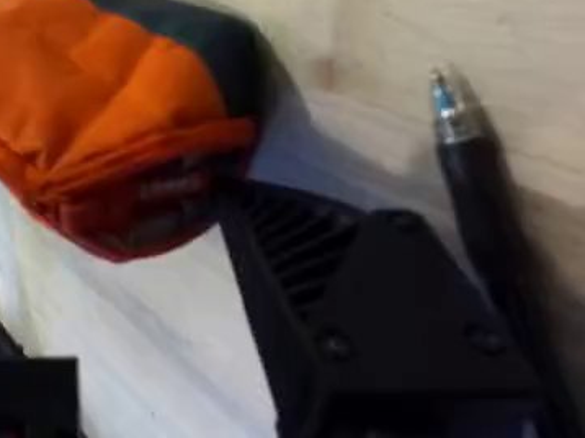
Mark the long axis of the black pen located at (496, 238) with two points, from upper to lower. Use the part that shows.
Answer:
(440, 69) and (564, 437)
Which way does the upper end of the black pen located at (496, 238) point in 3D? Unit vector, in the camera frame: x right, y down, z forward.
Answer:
(-0.25, -0.96, -0.11)
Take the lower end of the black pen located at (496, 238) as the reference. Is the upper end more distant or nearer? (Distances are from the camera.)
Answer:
Nearer.
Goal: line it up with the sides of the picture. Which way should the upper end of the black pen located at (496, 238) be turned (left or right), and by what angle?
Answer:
Turn it right by 19°.
